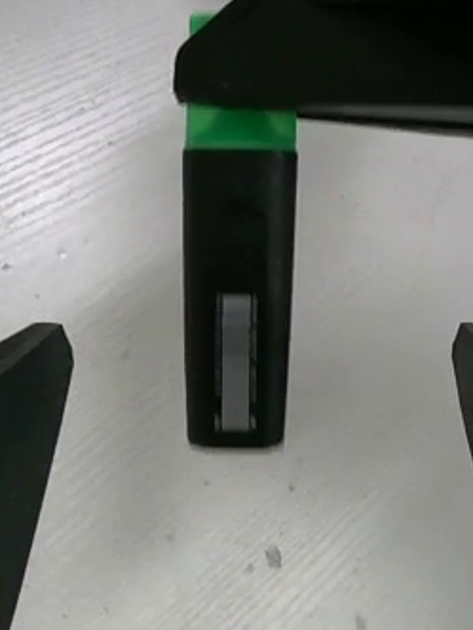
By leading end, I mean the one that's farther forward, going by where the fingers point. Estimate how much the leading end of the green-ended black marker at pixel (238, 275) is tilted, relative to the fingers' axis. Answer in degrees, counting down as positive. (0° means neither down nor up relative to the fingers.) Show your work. Ends: upper (243, 106); lower (232, 447)
Axis, lower to upper (right, down, forward): x=0.03, y=-0.98, z=-0.19
Fingers: x=0.04, y=-0.82, z=0.57
Result: -45
